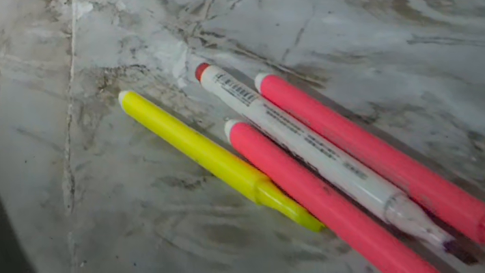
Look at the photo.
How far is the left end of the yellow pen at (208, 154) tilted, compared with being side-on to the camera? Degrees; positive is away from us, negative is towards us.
32

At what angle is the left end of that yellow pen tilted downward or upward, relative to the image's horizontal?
Up by 34 degrees.

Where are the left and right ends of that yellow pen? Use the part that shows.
(120, 96) and (322, 230)

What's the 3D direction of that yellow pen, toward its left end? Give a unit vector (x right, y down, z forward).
(-0.78, -0.37, 0.50)

